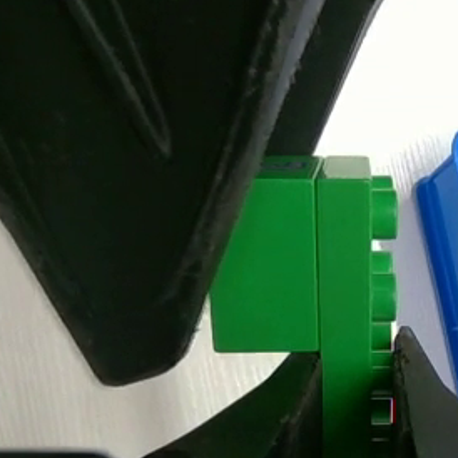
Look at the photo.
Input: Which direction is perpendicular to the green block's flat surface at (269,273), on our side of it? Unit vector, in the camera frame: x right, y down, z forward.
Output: [-0.22, 0.22, -0.95]
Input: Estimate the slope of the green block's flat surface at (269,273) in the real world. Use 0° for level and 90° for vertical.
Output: 25 degrees
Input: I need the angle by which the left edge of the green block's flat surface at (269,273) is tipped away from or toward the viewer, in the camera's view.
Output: away by 10 degrees
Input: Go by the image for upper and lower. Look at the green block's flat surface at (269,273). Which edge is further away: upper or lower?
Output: lower
